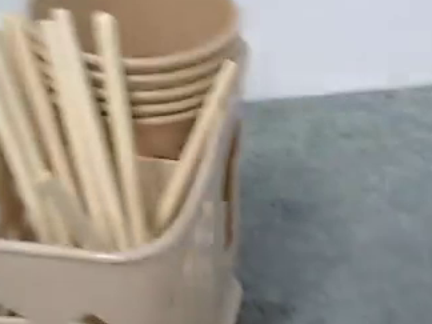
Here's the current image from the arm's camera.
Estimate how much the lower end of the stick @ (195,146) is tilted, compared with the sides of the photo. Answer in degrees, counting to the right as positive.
-24
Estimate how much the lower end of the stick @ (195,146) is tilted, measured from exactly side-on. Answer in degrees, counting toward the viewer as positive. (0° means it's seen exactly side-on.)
-17
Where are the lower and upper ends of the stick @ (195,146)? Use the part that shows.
(157,230) and (232,62)
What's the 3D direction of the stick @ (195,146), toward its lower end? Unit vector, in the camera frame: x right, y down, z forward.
(-0.40, 0.87, 0.30)
